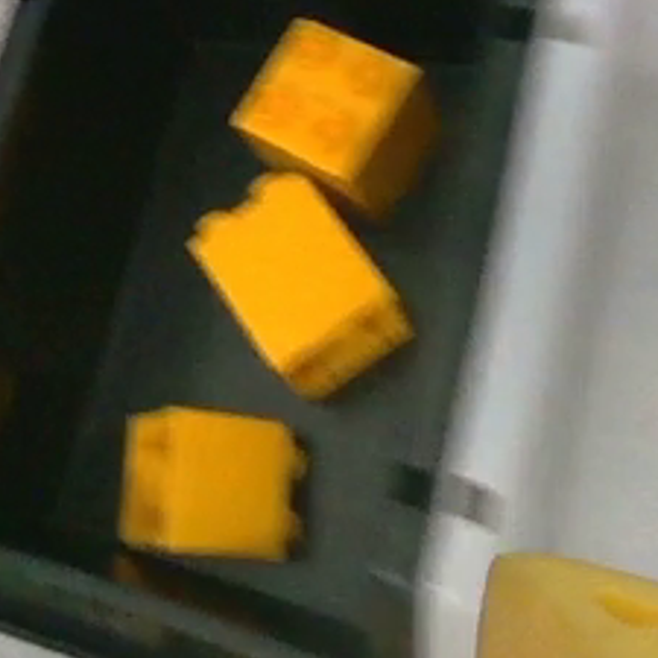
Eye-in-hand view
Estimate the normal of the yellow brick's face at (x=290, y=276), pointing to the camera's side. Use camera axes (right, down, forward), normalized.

x=-0.23, y=-0.22, z=-0.95

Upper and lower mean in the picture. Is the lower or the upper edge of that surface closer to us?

the lower edge

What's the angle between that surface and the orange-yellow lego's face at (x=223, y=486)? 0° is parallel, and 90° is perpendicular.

40°

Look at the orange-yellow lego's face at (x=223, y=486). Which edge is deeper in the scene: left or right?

the right edge

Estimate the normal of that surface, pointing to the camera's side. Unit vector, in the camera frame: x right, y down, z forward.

x=0.44, y=-0.16, z=-0.88

